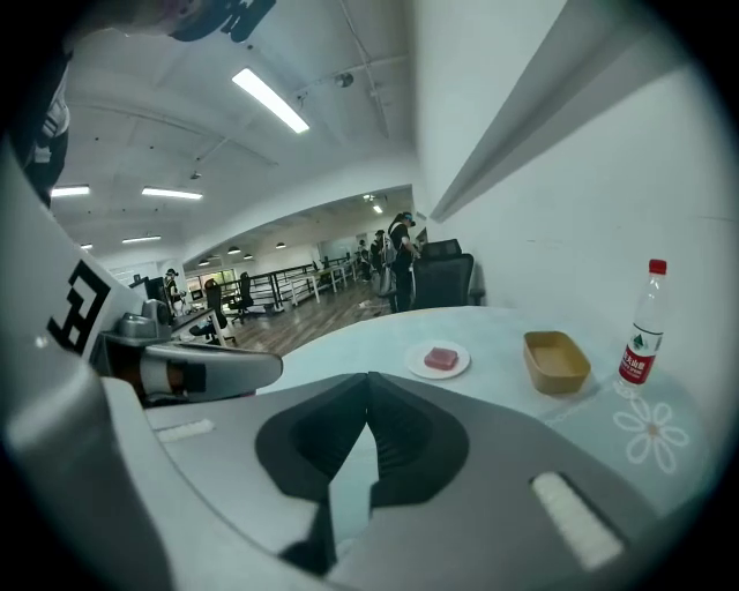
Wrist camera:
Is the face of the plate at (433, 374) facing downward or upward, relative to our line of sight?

Upward.

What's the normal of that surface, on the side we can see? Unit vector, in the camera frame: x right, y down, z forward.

x=-0.20, y=-0.95, z=-0.24

